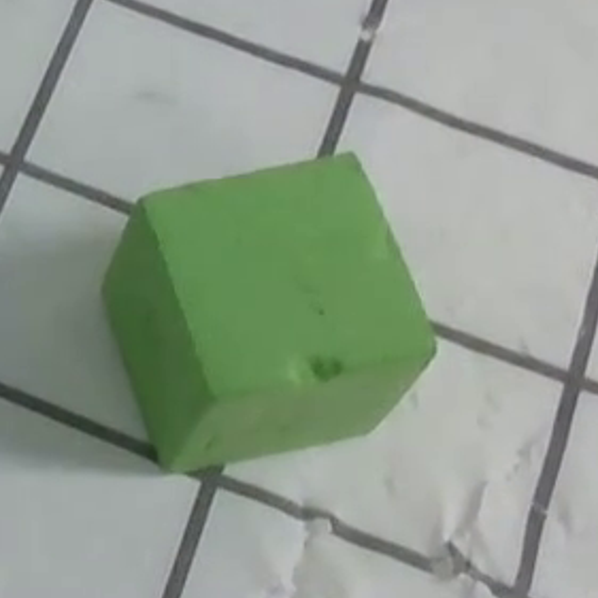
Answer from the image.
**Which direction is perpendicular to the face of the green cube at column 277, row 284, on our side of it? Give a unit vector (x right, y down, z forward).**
x=0.24, y=-0.42, z=-0.87

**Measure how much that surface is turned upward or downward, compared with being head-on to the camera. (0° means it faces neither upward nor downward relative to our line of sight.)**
Up by 26 degrees

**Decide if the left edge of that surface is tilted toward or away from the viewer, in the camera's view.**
Toward

